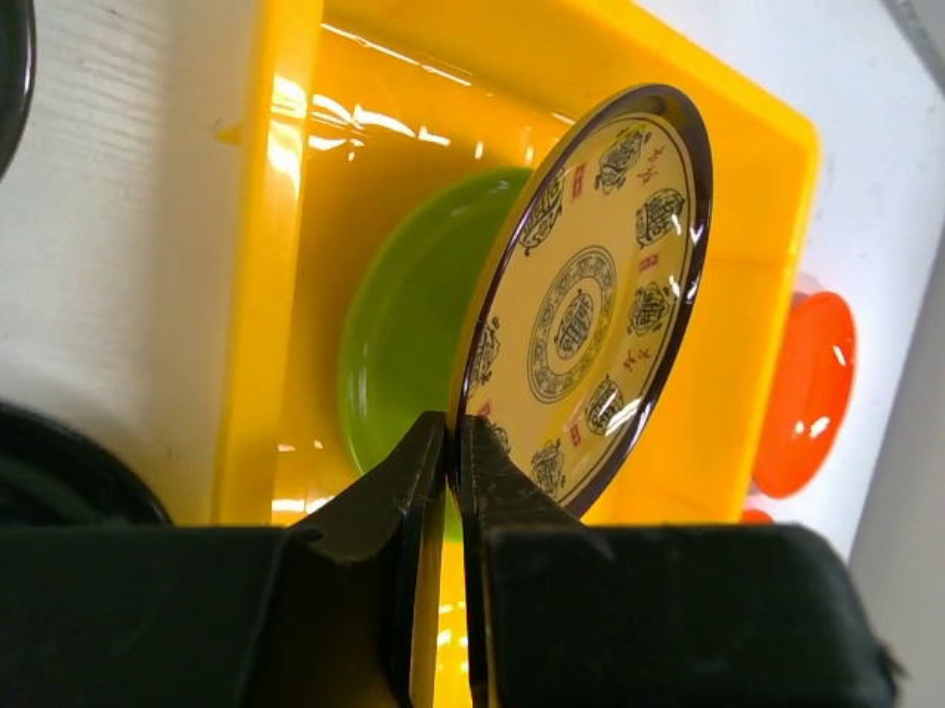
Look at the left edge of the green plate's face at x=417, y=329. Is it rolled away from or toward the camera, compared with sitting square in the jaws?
toward the camera
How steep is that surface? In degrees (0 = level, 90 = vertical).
11 degrees
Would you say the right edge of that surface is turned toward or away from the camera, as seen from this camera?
away from the camera
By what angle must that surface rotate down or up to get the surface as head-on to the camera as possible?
turn it 6 degrees up
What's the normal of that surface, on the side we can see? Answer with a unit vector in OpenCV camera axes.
x=0.43, y=0.13, z=-0.89
